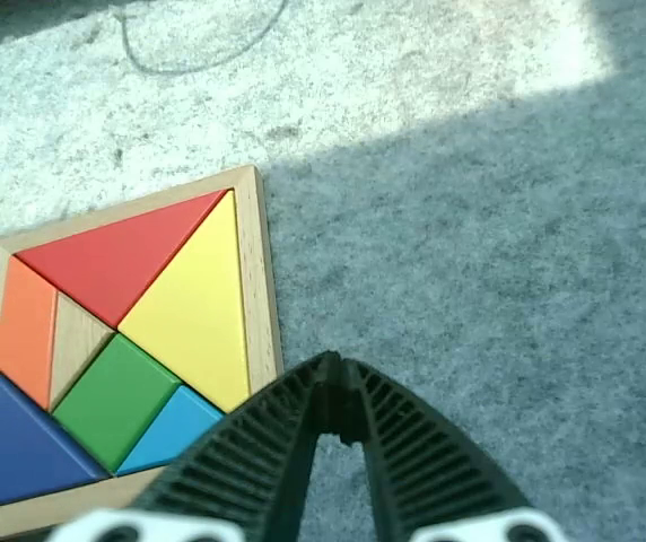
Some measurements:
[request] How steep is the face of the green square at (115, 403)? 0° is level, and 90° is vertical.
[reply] 1°
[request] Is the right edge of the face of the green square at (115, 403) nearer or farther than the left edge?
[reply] nearer
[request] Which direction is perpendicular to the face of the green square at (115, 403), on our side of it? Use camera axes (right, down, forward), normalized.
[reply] [-0.30, -0.40, -0.87]
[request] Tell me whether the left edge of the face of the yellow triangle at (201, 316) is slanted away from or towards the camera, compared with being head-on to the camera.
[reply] away from the camera
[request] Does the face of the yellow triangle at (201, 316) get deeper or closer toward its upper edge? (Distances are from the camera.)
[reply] deeper
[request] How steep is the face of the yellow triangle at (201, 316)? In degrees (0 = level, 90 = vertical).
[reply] 1°
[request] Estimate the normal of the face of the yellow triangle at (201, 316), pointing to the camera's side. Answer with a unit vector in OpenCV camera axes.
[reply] [-0.29, -0.42, -0.86]
